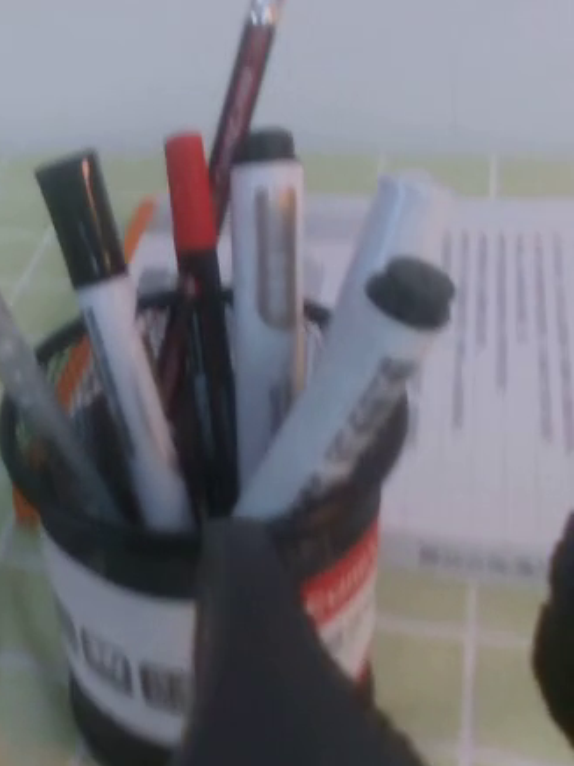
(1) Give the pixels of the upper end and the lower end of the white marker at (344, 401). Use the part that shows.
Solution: (433, 266) and (260, 529)
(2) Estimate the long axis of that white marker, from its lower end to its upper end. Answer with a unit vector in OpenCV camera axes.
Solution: x=0.42, y=-0.74, z=-0.53
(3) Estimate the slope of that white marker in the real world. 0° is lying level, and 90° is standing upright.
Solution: 65°
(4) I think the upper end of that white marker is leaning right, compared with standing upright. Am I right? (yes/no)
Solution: Yes
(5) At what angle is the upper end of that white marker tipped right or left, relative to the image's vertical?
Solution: Right by 33°
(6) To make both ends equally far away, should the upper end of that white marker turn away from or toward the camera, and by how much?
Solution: Turn it away from the camera by 32°
